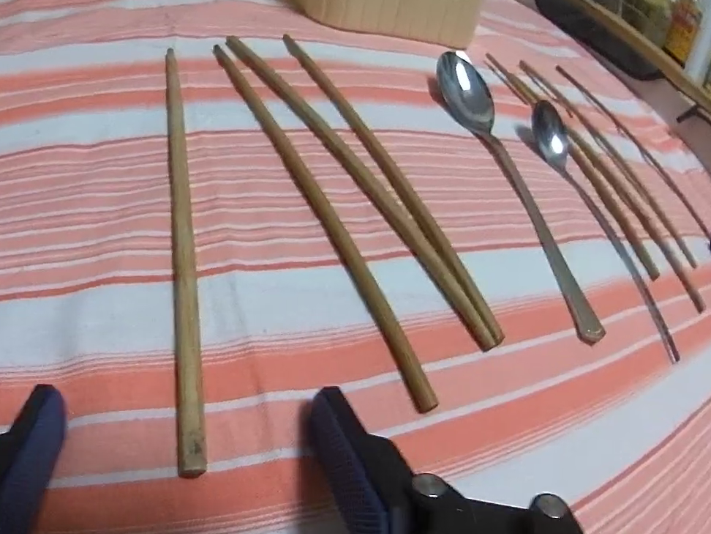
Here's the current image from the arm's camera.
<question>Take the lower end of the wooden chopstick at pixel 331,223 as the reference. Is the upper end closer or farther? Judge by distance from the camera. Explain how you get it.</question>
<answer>Ends: upper 213,47; lower 429,410
Axis, lower to upper (right, down, forward): x=-0.44, y=-0.76, z=0.48
Result: Farther.</answer>
